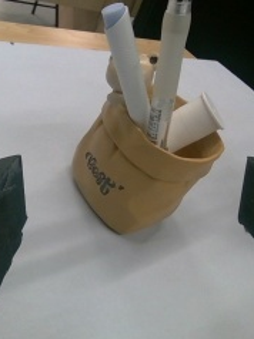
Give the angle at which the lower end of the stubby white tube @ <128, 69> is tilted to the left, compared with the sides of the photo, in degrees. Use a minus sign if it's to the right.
-14
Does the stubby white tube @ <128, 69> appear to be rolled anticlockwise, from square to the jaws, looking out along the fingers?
yes
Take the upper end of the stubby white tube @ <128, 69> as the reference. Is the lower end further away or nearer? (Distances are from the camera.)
further away
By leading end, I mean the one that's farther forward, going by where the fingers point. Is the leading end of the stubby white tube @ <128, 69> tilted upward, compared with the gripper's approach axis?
no
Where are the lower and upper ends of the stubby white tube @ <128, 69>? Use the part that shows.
<143, 128> and <112, 4>
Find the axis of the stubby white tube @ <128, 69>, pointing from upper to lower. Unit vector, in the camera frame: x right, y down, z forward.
(0.23, 0.66, 0.72)
